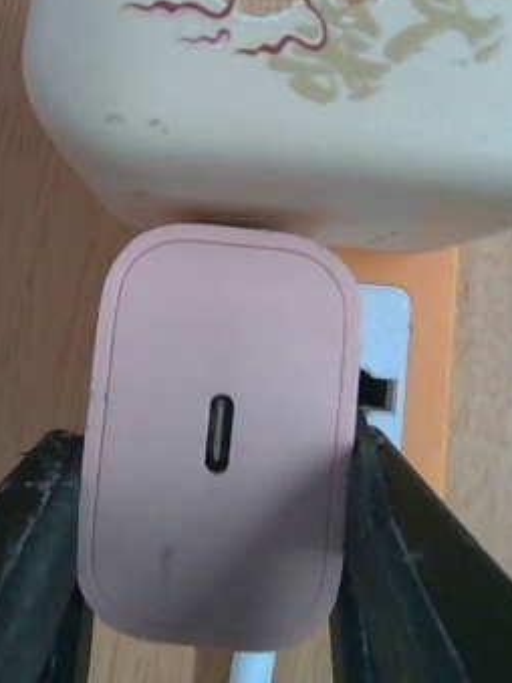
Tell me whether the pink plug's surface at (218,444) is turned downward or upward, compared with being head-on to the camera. downward
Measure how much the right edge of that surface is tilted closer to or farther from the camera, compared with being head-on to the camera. farther from the camera by 2°
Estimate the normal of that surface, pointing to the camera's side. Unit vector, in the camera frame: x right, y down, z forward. x=0.08, y=0.12, z=-0.99
